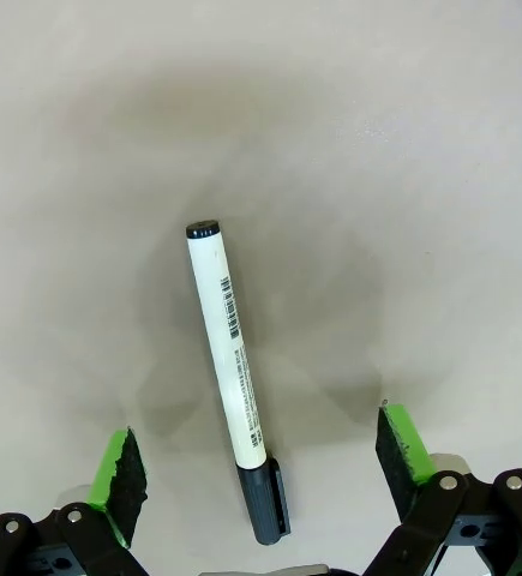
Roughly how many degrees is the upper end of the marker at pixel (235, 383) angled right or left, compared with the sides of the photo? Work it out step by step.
Ends: upper (196, 222); lower (275, 542)
Result: Left by 14°.
